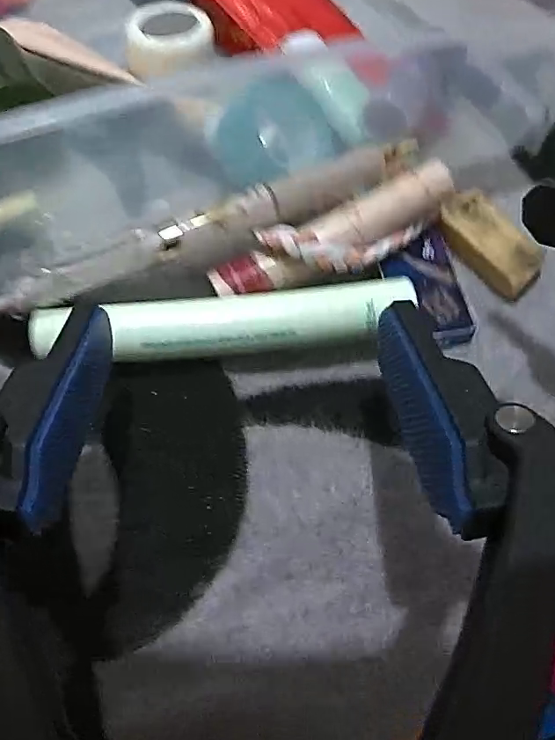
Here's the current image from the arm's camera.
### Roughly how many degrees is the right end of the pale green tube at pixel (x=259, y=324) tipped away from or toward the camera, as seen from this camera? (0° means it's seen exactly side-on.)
4 degrees away

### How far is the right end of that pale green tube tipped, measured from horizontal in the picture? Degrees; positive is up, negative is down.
7

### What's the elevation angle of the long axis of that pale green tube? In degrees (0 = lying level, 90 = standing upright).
6 degrees

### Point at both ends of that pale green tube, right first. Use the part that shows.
(x=416, y=300) and (x=102, y=339)

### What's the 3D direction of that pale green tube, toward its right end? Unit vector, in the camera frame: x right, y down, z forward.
[0.99, -0.13, 0.08]

